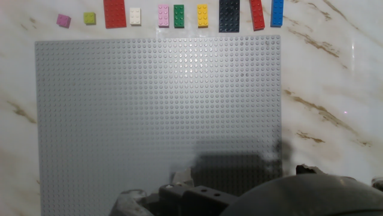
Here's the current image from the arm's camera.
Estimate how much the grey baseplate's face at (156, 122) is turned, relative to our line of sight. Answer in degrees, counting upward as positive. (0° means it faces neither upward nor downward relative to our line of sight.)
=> -4
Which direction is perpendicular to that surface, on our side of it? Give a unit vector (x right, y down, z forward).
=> [-0.02, 0.02, -1.00]
